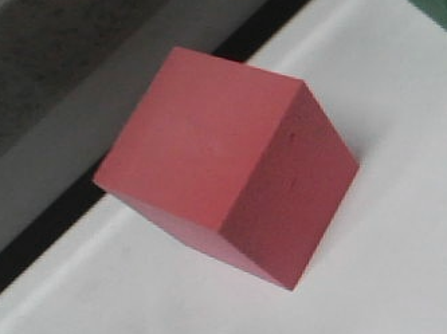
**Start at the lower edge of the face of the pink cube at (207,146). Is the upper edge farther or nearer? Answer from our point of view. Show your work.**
Normal (right, down, forward): [-0.50, -0.46, -0.74]
Result: farther

